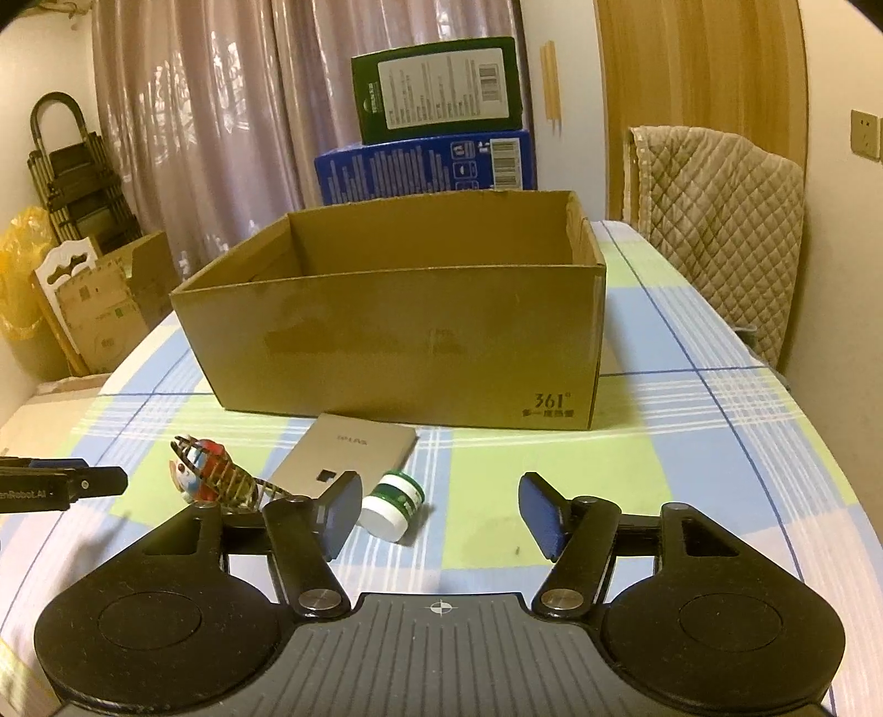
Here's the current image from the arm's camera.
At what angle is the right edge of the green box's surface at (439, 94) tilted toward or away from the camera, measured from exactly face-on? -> 7 degrees toward
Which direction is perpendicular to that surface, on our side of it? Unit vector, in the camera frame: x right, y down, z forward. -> x=-0.12, y=0.58, z=-0.81
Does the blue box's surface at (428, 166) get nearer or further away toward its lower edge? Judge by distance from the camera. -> further away
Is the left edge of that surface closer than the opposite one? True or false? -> false
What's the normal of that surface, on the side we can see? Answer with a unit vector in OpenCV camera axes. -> x=-0.12, y=0.57, z=-0.81
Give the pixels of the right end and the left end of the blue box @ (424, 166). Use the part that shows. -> (533, 159) and (317, 183)
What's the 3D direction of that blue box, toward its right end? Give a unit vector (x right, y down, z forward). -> x=0.99, y=-0.03, z=-0.16
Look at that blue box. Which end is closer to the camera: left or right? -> right
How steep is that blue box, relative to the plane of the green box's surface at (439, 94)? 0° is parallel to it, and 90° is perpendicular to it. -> 0 degrees
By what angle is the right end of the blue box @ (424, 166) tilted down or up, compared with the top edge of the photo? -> 6 degrees up
